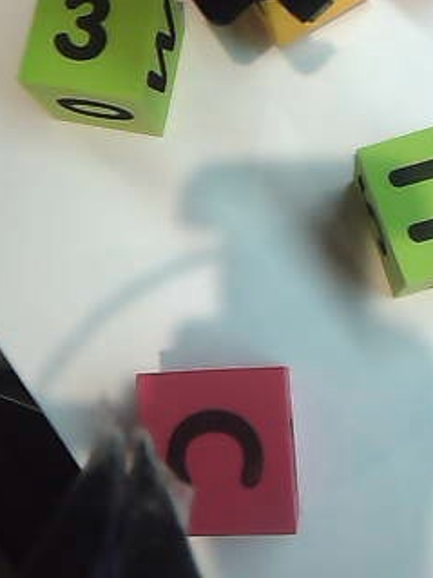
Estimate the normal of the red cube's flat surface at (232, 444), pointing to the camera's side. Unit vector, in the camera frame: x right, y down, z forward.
[-0.11, -0.09, -0.99]

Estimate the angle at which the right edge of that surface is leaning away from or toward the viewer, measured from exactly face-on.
toward by 6°

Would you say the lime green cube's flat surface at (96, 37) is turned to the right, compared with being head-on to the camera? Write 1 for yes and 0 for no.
0

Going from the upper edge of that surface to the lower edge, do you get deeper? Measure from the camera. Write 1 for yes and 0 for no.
0

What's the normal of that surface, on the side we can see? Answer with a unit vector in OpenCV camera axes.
[-0.10, -0.08, -0.99]

